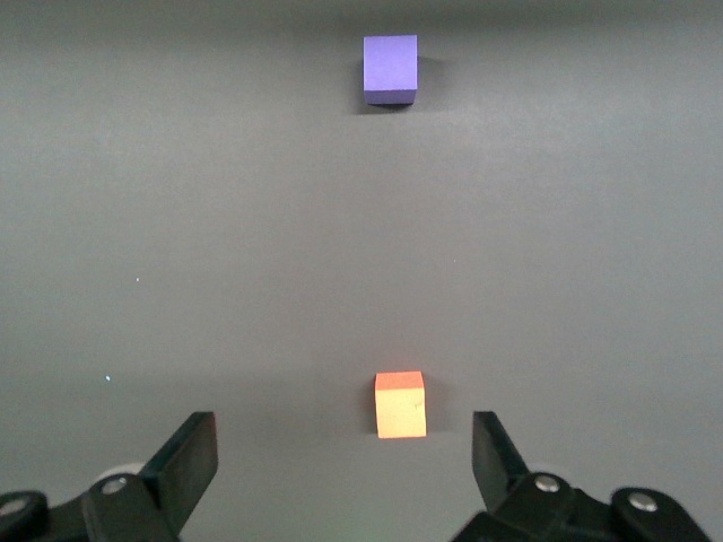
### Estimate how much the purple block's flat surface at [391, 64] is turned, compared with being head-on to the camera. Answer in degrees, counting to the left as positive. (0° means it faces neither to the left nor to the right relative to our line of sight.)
0

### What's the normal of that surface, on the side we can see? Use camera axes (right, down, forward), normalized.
x=-0.07, y=0.12, z=-0.99

